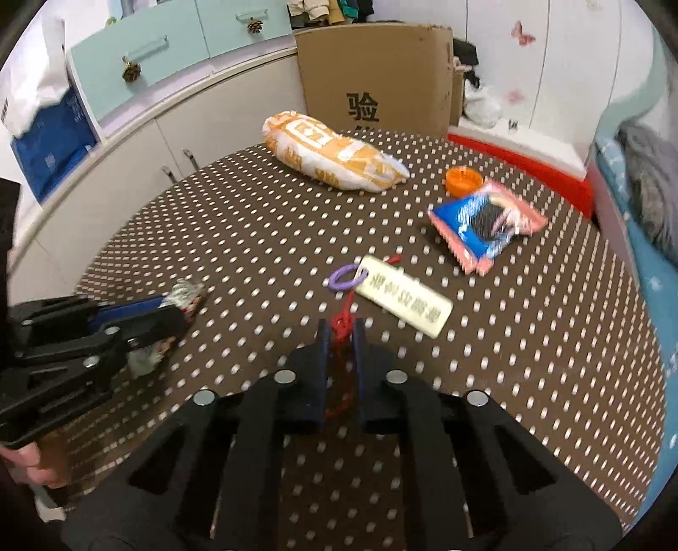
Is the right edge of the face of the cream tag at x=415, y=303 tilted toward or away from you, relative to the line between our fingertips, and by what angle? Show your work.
Normal (right, down, forward): [-0.10, -0.27, -0.96]
Line between the fingertips: [1.00, 0.00, 0.00]
Result: 6 degrees toward
